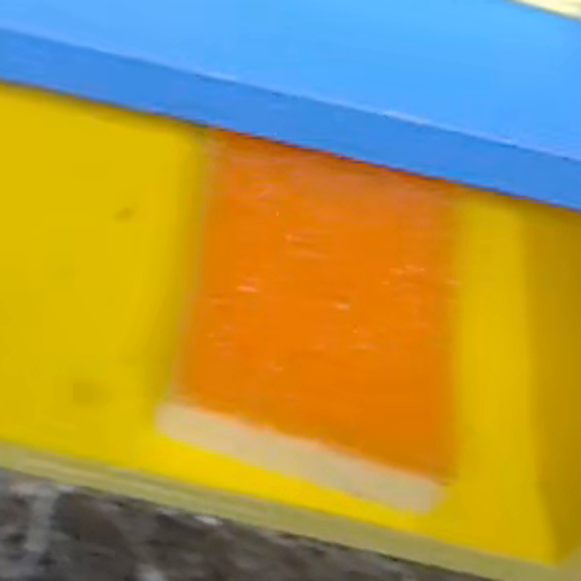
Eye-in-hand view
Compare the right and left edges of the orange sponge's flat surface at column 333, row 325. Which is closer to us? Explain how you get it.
Normal (right, down, forward): (0.26, -0.51, -0.82)
Result: Left.
